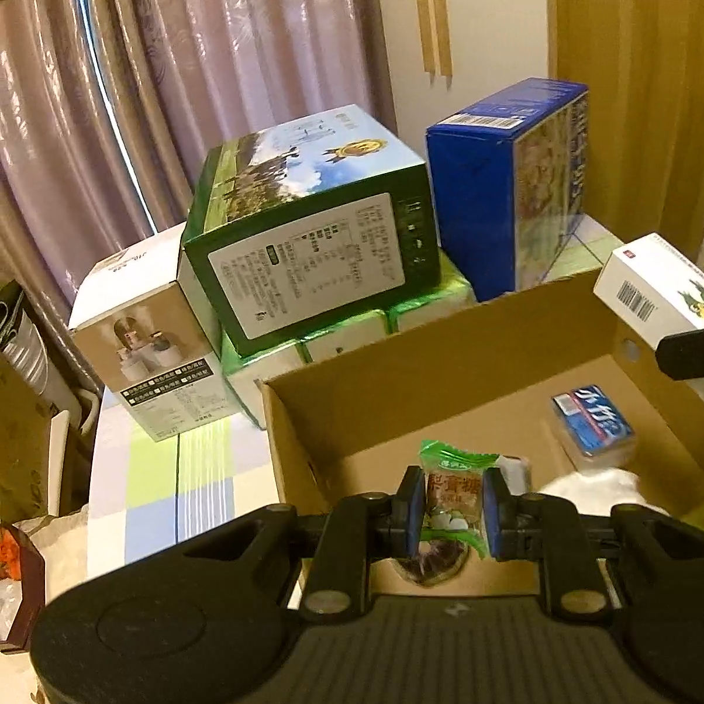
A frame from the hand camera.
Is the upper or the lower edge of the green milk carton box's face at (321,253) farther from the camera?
Lower
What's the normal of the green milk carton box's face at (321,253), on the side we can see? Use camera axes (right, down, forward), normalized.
(0.23, 0.63, -0.74)
